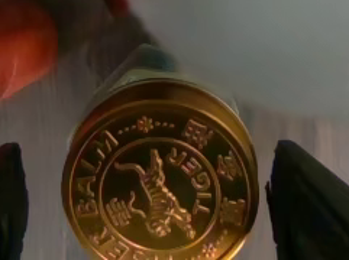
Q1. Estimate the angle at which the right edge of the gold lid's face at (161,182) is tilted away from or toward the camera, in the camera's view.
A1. 3° toward

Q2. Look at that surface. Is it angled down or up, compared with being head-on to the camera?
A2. down

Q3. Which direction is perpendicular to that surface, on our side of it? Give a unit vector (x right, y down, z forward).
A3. (-0.03, 0.34, -0.94)

